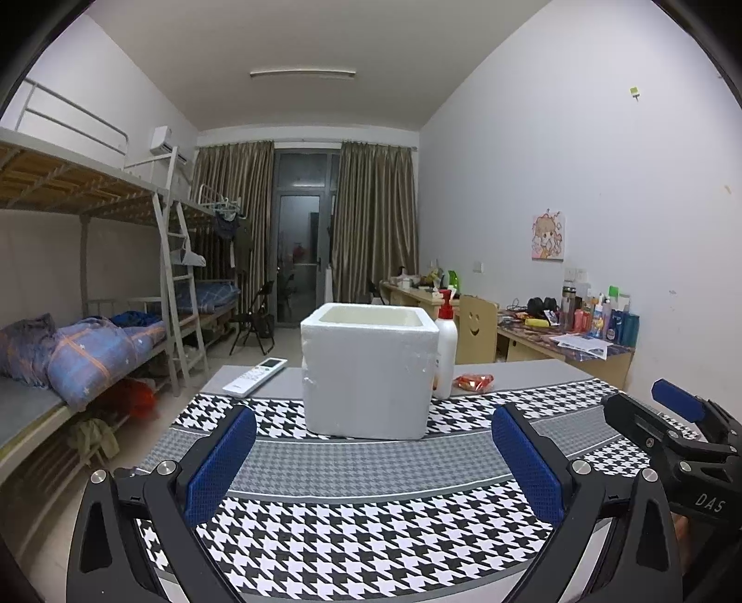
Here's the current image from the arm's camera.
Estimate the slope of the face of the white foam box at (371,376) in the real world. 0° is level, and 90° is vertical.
90 deg
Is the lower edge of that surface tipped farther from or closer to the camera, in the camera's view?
Farther
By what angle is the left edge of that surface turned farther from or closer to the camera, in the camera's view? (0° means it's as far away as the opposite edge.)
Farther by 3 deg
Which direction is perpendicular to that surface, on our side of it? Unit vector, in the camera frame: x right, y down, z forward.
x=-0.05, y=0.14, z=-0.99
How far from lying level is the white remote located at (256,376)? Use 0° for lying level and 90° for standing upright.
0 deg
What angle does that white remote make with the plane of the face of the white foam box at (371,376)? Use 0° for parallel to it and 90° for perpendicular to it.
81 deg
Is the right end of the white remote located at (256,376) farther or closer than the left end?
Farther
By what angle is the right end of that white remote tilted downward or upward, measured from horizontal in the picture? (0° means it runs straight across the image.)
Up by 33 deg
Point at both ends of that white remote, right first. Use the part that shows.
(285,357) and (226,395)
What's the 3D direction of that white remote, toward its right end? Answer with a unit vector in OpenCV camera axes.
x=0.21, y=-0.12, z=0.97
